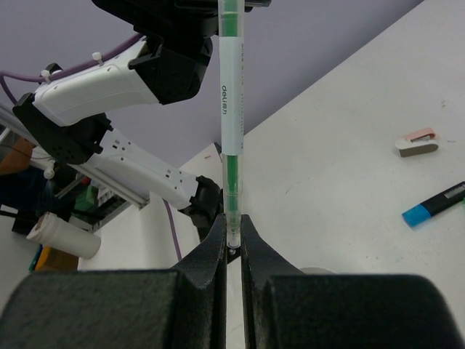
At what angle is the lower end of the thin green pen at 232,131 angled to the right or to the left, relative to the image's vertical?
0°.
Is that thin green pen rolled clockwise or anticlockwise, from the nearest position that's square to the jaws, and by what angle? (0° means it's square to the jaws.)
0°.
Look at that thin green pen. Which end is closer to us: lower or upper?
The upper end.
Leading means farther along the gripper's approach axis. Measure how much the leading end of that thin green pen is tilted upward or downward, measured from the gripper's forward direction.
Upward by 63°.
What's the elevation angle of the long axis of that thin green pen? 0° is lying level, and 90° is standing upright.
48°.
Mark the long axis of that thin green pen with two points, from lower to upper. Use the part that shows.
232,248 and 231,0
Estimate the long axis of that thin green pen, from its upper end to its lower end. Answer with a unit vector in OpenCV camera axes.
[0.00, 0.93, 0.37]
